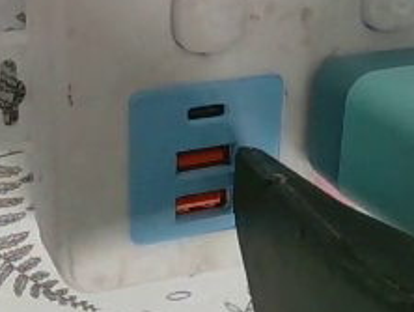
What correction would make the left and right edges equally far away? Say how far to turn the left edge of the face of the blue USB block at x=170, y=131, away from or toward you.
turn it 23° away from me

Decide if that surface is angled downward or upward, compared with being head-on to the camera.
downward

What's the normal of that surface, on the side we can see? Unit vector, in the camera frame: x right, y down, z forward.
(0.40, 0.40, -0.83)

